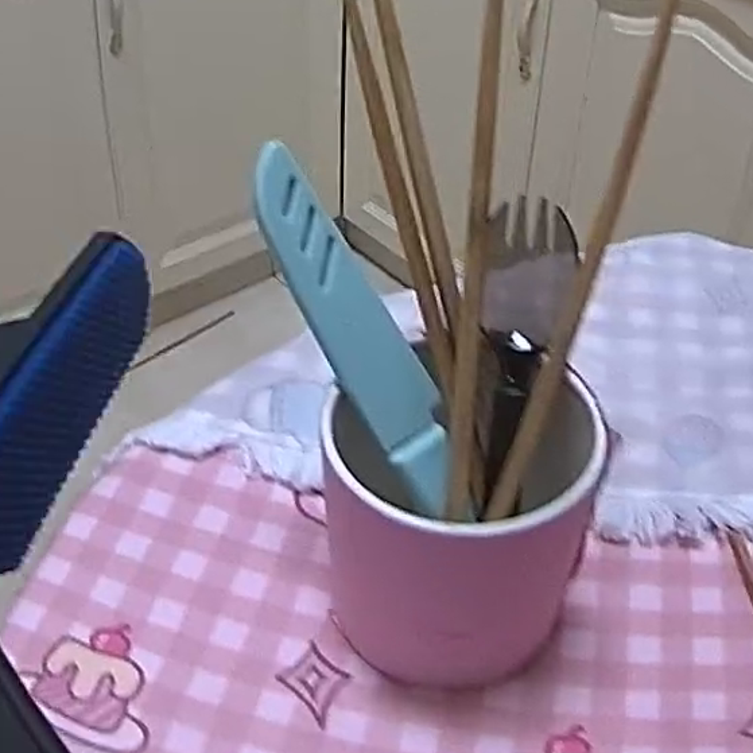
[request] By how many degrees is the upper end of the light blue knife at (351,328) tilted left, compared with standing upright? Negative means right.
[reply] 28
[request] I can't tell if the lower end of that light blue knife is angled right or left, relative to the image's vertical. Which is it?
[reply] Right.
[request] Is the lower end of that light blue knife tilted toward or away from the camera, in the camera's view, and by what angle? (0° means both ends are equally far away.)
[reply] 22 deg away.
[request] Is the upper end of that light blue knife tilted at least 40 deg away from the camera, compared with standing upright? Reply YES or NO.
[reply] NO
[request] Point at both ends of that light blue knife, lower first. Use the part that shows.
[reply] (457,501) and (255,148)
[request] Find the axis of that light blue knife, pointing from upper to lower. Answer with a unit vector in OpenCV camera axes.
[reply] x=0.45, y=0.80, z=0.41
